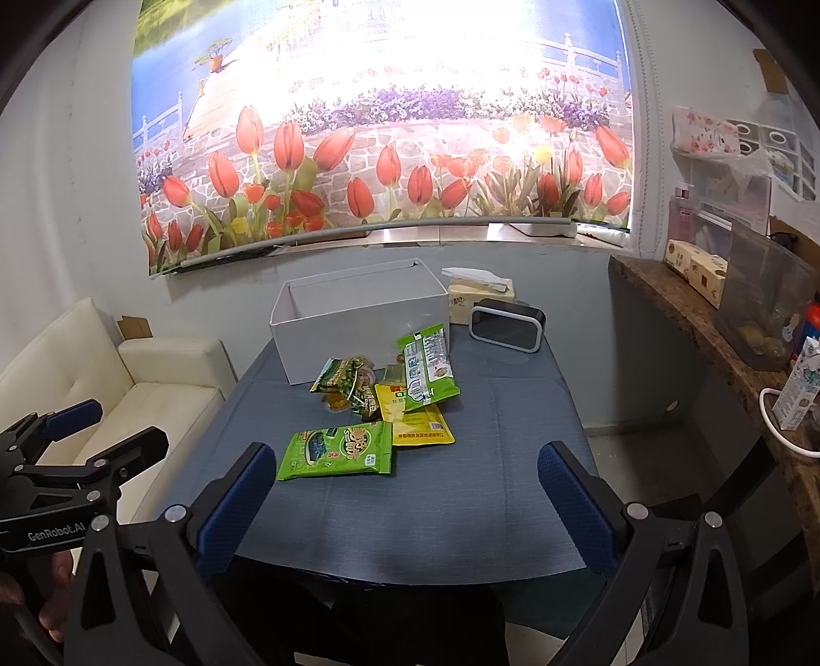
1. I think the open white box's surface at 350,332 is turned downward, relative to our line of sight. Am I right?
Yep
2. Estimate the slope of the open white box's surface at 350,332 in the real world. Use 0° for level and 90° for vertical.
90°
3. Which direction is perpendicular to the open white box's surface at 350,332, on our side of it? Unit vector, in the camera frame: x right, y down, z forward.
[0.22, 0.49, -0.84]
